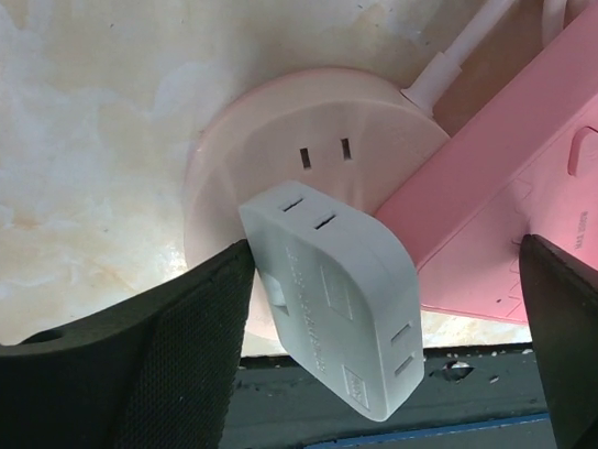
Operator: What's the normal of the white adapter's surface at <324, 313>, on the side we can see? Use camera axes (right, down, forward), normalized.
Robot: [-0.75, 0.45, -0.48]
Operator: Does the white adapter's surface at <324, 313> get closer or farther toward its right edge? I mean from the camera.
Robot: closer
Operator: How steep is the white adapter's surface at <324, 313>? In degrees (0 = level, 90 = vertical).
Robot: 58 deg
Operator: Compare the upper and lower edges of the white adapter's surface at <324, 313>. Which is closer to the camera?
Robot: the upper edge
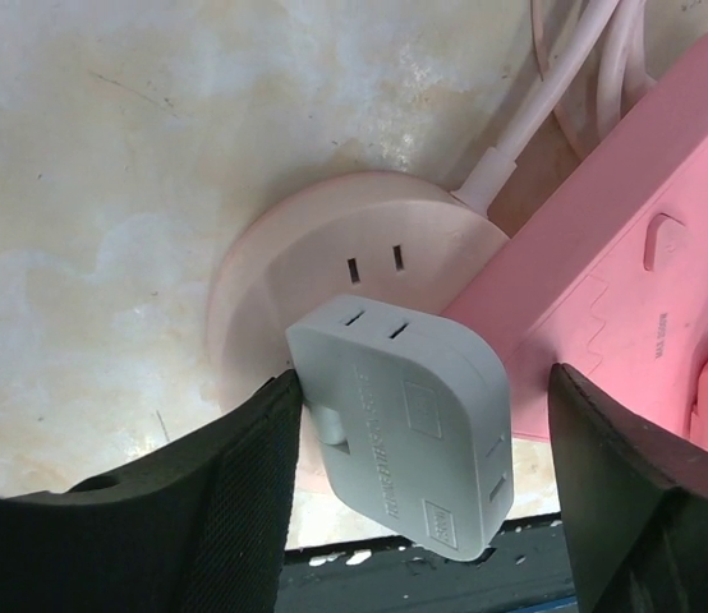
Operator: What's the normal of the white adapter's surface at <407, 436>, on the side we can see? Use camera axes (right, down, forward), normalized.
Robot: [-0.62, 0.39, -0.69]
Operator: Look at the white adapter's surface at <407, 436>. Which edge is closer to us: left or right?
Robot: the right edge
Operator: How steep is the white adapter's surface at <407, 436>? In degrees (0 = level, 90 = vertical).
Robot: 54 deg
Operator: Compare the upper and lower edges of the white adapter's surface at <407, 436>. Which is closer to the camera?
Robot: the upper edge
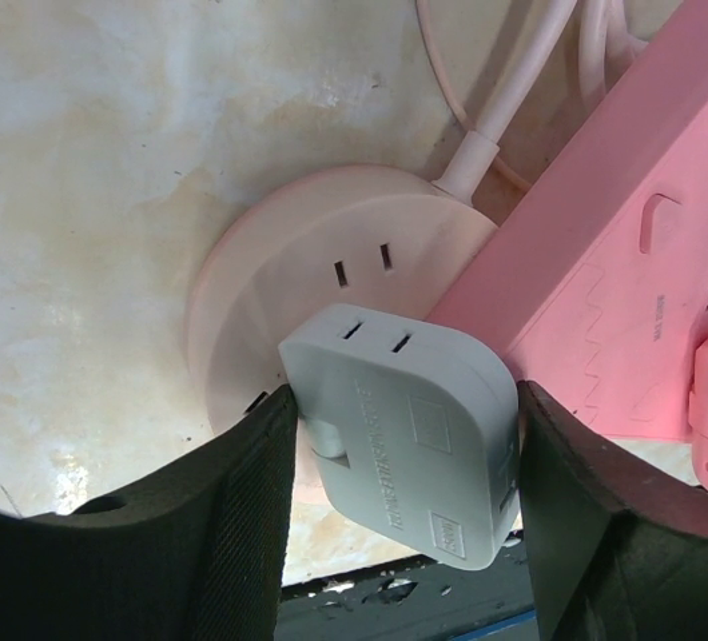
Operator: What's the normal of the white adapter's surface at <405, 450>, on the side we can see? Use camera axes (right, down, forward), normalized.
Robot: [-0.53, 0.51, -0.68]
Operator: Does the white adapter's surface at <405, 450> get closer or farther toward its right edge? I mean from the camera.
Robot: closer
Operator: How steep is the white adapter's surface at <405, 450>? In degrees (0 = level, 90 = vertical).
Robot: 55 deg
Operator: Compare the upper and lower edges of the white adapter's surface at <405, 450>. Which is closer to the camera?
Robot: the upper edge
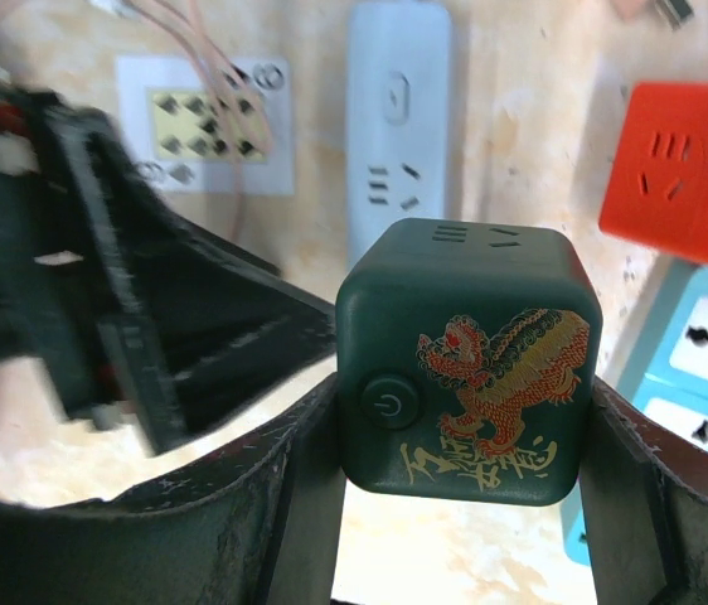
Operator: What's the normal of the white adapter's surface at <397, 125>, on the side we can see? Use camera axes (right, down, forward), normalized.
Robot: [-0.34, 0.24, -0.91]
